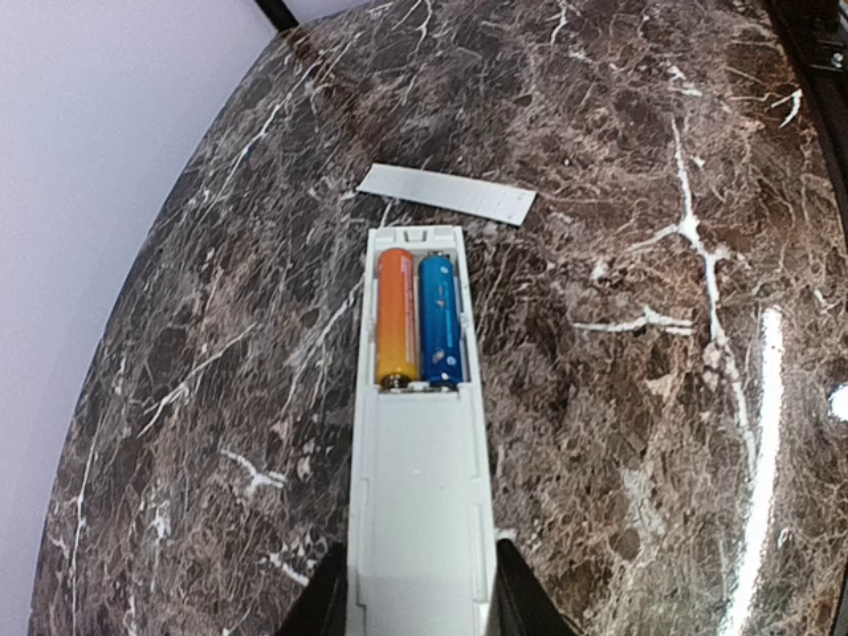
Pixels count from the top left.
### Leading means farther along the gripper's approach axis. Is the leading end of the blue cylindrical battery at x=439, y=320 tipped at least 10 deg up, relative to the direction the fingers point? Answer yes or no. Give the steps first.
Ends: upper x=436, y=255; lower x=441, y=386
Axis, lower to upper (right, down, forward): [-0.01, -0.77, 0.64]
Fingers: [-0.02, -0.40, 0.92]
Result: Yes

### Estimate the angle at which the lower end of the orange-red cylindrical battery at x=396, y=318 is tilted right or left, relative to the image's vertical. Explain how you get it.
Ends: lower x=395, y=387; upper x=397, y=249
Result: Left by 1 deg

